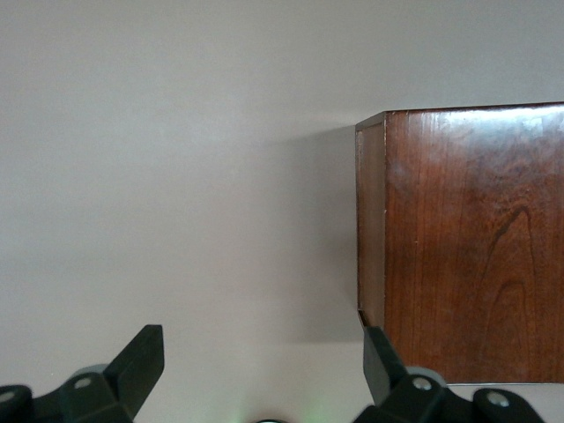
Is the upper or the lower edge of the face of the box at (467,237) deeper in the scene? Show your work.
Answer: Normal (right, down, forward): (-0.06, 0.17, -0.98)
Result: the lower edge
